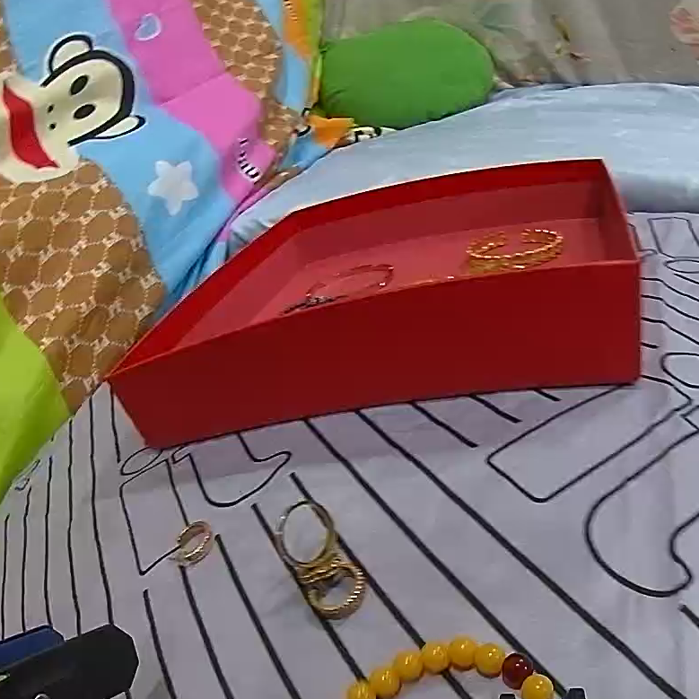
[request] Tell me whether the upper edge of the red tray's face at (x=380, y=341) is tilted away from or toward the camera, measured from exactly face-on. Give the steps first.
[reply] Normal (right, down, forward): x=-0.27, y=0.54, z=-0.80
Result: Toward the camera
